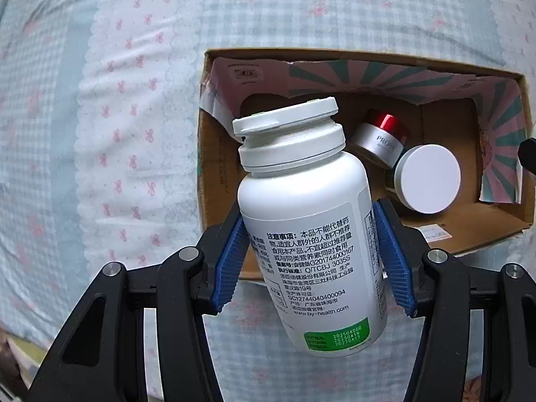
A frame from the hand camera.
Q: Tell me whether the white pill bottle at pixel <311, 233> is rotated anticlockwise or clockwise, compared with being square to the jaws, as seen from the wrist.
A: Anticlockwise
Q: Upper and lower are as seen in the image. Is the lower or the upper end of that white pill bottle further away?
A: The lower end
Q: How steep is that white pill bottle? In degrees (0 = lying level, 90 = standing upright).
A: 4 degrees
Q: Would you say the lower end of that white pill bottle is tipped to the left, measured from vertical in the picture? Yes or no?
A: No
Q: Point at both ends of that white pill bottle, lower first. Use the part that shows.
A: <345, 355> and <281, 107>
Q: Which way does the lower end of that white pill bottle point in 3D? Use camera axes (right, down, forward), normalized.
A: [0.24, 0.95, 0.20]
